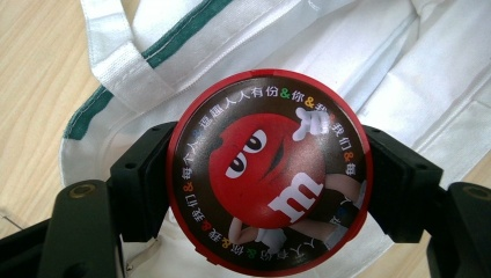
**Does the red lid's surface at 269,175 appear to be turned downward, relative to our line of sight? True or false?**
true

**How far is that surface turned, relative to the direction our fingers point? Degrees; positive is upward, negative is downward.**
13

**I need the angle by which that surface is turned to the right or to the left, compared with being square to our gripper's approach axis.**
to the left by 2 deg

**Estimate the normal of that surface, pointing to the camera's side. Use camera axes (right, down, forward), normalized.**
[-0.03, 0.08, -1.00]

